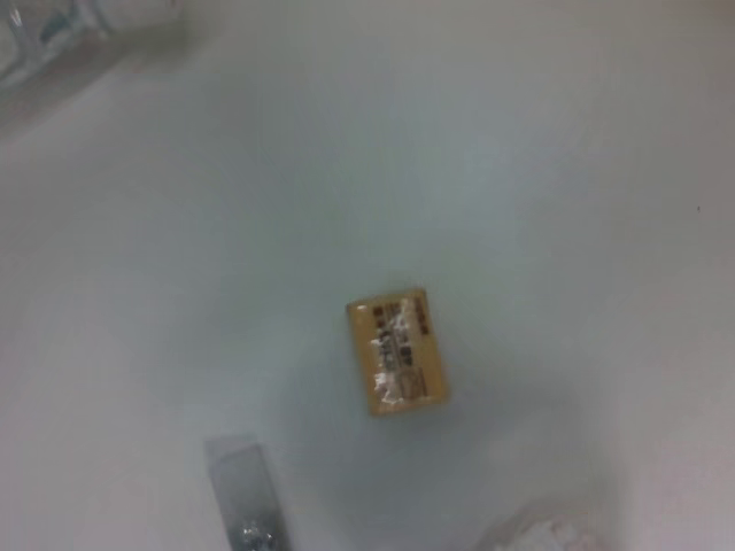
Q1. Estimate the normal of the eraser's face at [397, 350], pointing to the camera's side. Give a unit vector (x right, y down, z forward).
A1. (-0.01, -0.09, -1.00)

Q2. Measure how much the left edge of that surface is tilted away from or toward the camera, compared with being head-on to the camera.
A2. Toward the camera by 2°

